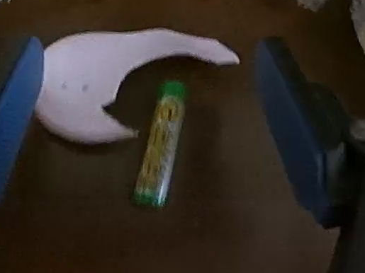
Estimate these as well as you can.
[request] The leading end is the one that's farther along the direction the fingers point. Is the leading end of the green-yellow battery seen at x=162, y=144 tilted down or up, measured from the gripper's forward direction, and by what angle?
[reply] 38 deg up.
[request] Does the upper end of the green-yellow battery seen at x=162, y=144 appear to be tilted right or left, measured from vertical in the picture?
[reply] Right.
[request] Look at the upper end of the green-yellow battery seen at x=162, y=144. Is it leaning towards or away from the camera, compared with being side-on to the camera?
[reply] Away.
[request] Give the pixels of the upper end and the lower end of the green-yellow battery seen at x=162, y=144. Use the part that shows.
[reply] x=175, y=80 and x=147, y=207
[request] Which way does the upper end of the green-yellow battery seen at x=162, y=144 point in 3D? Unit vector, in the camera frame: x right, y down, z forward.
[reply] [0.18, -0.97, 0.17]
